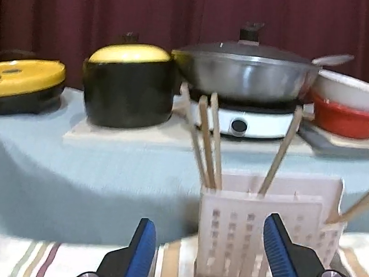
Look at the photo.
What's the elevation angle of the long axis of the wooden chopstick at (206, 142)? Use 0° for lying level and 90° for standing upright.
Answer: 72 deg
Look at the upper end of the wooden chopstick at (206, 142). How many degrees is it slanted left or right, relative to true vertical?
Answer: Left by 9 deg
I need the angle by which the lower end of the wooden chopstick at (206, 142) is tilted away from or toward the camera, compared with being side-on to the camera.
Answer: Away by 34 deg
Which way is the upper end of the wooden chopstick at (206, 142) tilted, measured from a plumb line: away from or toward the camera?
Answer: Toward
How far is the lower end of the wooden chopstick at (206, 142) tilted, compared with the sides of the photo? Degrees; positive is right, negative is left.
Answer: 6
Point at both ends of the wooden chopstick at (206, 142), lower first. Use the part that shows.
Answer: (212, 189) and (201, 95)
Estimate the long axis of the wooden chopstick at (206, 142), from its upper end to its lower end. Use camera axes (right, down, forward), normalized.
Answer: [0.14, 0.84, 0.53]
